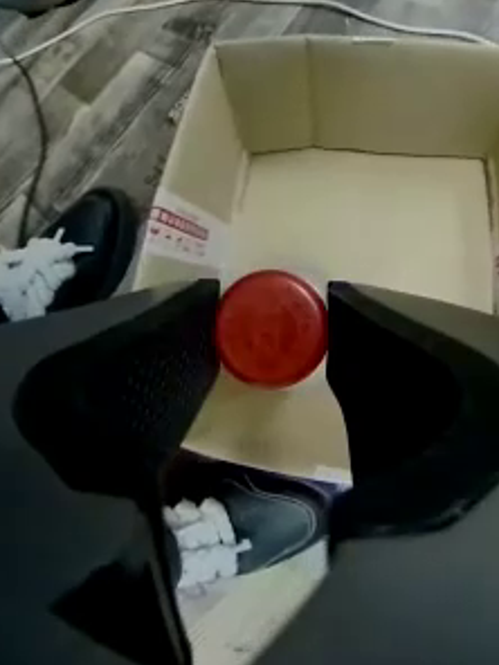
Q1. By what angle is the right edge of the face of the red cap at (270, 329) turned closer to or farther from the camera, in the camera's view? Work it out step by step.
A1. Normal (right, down, forward): [-0.13, 0.12, -0.98]
Result: closer to the camera by 4°

